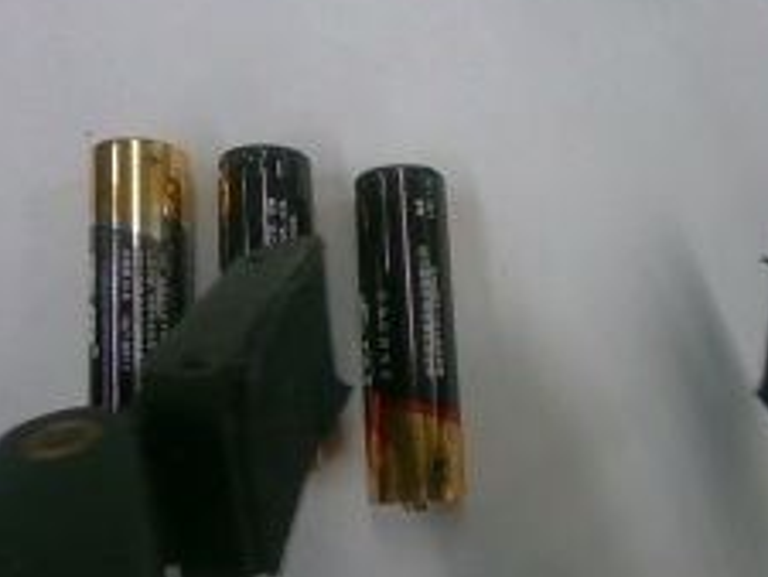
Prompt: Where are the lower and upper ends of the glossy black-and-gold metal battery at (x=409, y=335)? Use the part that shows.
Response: (x=419, y=507) and (x=399, y=165)

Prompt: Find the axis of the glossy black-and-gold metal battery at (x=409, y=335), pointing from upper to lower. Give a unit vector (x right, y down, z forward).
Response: (0.05, 0.98, -0.17)

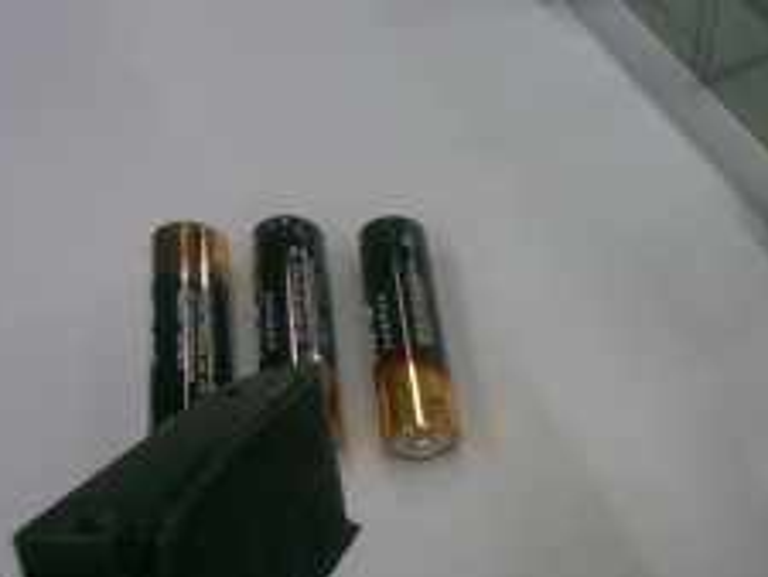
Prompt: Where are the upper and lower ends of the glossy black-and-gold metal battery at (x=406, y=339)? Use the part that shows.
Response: (x=386, y=216) and (x=426, y=457)

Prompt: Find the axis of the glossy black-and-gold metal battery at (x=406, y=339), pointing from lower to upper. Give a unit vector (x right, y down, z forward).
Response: (-0.11, -0.82, 0.56)

